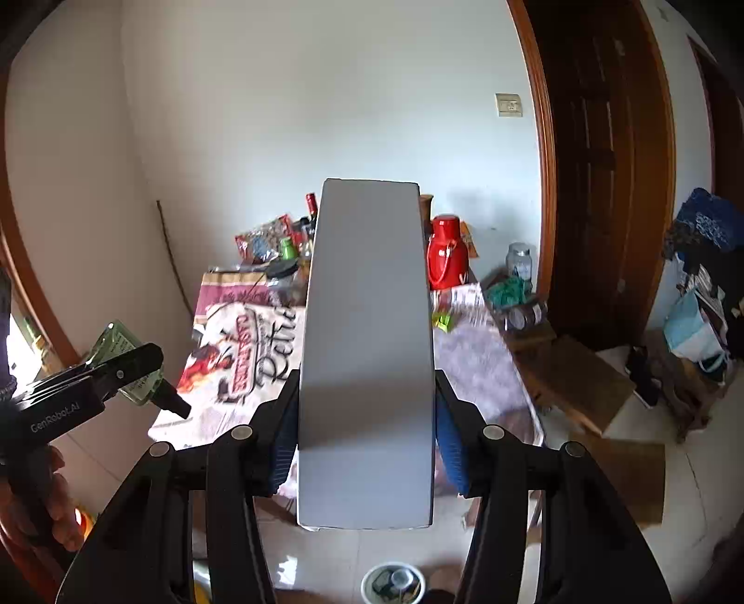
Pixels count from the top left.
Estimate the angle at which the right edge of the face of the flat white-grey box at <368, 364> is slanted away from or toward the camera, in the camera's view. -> 0°
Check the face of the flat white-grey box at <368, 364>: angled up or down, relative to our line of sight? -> up
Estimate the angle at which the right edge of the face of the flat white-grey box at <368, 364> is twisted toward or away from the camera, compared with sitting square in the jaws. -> 1° toward the camera
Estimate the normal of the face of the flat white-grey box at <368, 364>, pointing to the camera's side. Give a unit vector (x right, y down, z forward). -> [0.01, -0.38, -0.93]
